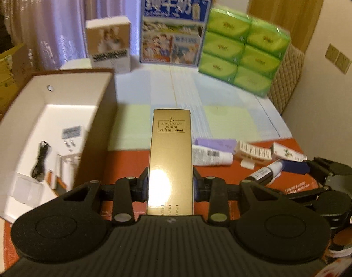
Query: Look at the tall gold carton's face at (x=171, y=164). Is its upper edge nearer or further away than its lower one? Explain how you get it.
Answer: Normal (right, down, forward): x=0.02, y=-0.45, z=-0.90
Result: further away
